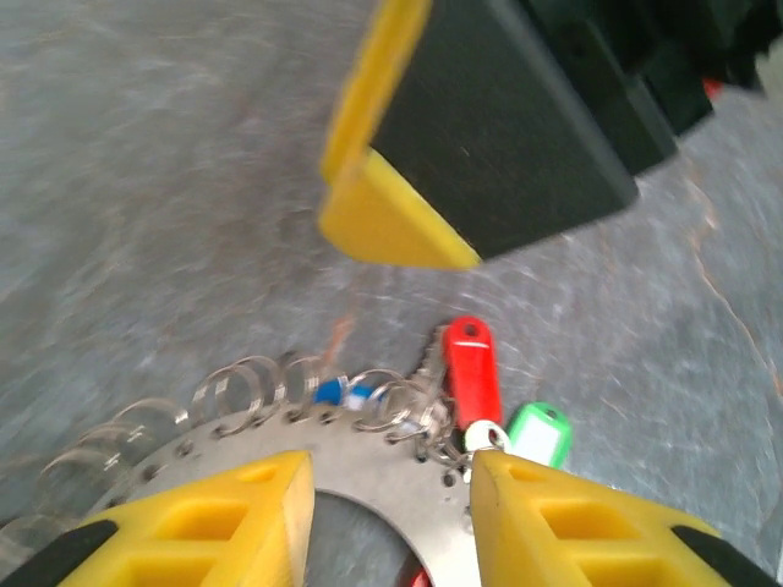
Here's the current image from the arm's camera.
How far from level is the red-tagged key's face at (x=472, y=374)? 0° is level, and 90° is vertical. 4 degrees.
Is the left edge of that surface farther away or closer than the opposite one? Closer.
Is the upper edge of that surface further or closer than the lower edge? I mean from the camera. Further.
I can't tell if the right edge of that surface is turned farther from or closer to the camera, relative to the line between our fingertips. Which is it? Farther.
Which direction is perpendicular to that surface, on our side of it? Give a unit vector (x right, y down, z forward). (0.34, -0.44, -0.83)
